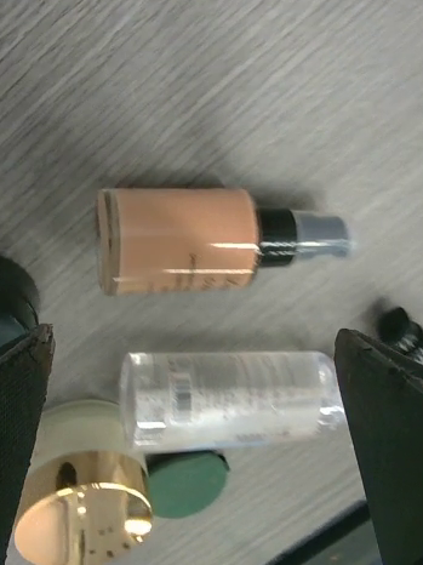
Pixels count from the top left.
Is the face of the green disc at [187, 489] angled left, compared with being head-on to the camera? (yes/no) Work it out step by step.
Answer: Normal (right, down, forward): [0.28, 0.49, -0.83]
Result: no
